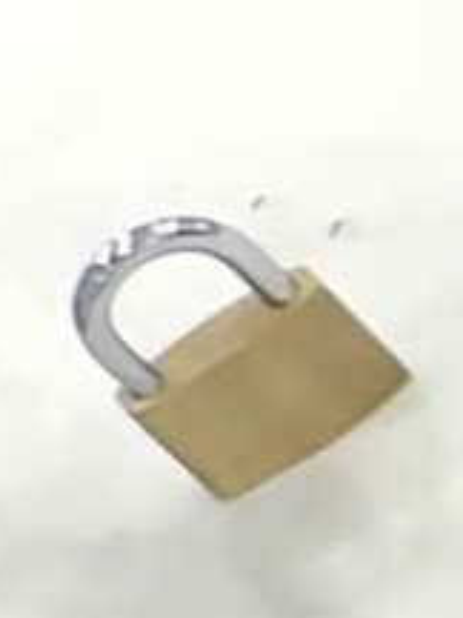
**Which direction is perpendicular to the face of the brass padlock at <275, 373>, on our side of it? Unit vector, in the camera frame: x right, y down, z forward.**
[0.33, 0.44, -0.83]

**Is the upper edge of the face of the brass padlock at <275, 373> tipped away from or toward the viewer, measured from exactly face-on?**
Toward.

